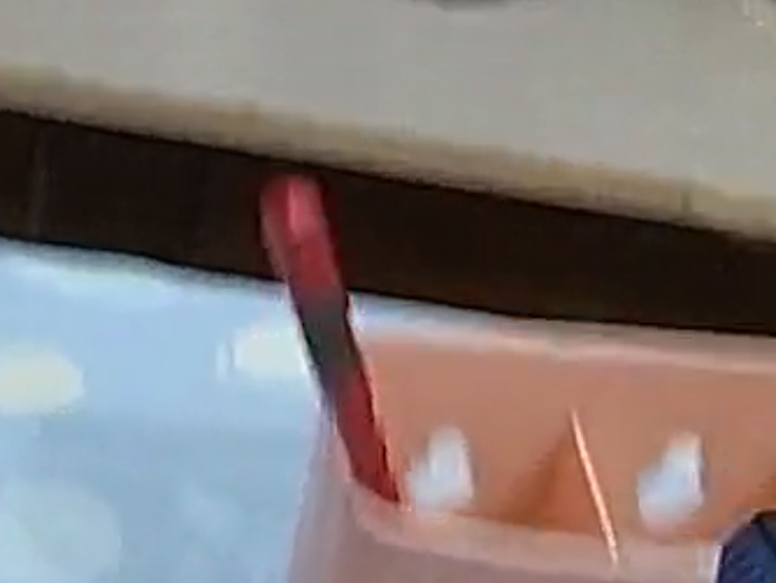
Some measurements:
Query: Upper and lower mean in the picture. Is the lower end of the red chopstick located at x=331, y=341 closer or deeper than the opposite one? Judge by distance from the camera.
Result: deeper
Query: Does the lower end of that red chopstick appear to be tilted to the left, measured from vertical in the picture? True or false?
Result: false
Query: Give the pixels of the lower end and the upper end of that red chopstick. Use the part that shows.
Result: x=383, y=506 and x=278, y=176
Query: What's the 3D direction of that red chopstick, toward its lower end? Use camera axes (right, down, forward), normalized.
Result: x=0.16, y=0.62, z=0.76
